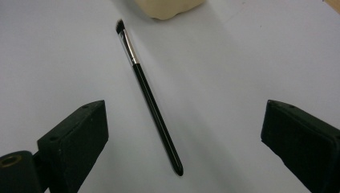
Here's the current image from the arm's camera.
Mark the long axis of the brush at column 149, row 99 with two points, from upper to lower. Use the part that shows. column 117, row 20 and column 182, row 175
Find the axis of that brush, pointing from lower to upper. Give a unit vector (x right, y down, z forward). [-0.40, -0.87, 0.28]
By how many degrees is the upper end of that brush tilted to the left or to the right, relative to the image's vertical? 23° to the left
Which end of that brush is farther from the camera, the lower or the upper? the upper end
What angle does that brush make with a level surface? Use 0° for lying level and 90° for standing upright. 0°
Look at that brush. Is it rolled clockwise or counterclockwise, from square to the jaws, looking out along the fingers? counterclockwise
